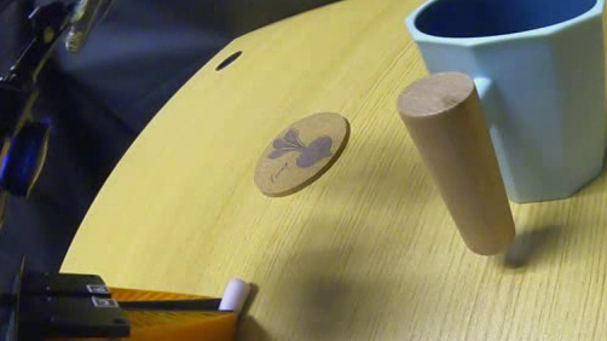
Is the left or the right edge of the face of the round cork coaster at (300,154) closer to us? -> Right
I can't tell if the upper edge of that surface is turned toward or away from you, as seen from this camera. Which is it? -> Away
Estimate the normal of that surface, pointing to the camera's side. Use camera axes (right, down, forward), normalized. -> (-0.57, -0.61, -0.56)
